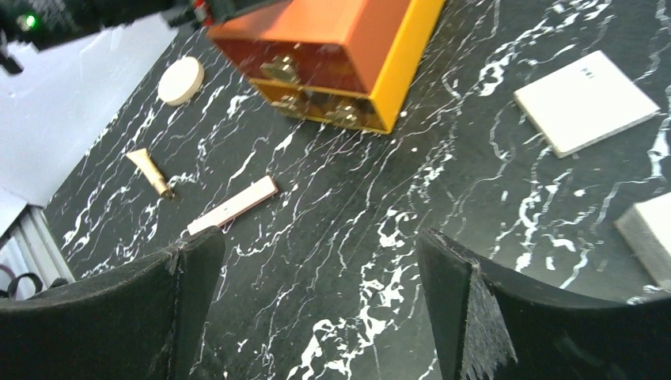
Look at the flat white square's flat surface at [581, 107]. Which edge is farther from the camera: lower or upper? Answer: Upper
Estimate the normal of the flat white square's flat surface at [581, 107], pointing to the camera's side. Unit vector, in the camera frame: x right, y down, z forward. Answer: [-0.38, -0.35, -0.85]
